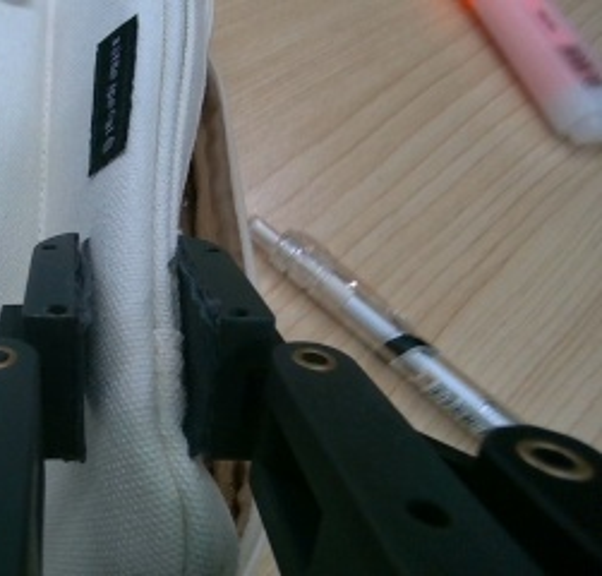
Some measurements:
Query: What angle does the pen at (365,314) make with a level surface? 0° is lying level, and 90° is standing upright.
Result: 2°
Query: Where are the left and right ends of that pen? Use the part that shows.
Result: (253,216) and (502,434)
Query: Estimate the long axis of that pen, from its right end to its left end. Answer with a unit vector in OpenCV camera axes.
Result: (-0.72, -0.69, 0.07)
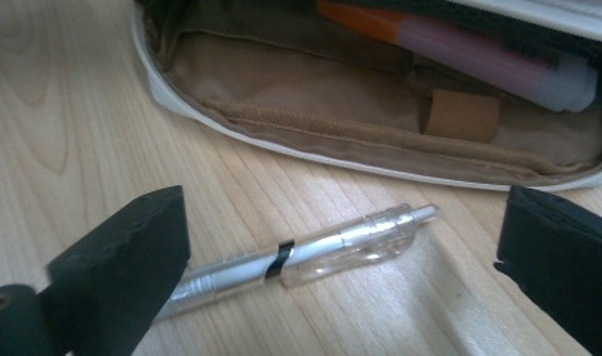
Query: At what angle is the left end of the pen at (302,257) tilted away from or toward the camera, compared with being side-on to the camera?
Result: 7° toward the camera
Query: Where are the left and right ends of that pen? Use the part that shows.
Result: (152,298) and (440,219)
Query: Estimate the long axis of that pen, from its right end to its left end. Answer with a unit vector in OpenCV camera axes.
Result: (-0.96, 0.22, -0.16)
